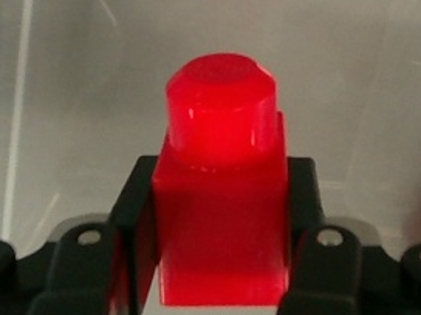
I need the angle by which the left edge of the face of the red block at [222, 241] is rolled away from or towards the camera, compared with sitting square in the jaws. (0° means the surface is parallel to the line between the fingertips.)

4 degrees away

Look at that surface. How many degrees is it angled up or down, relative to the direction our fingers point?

5 degrees down

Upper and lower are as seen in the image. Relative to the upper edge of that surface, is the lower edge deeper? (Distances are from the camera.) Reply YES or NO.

YES

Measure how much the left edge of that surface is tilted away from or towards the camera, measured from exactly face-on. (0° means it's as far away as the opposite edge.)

8 degrees away

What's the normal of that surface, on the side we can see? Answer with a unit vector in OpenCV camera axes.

(-0.14, 0.43, -0.89)

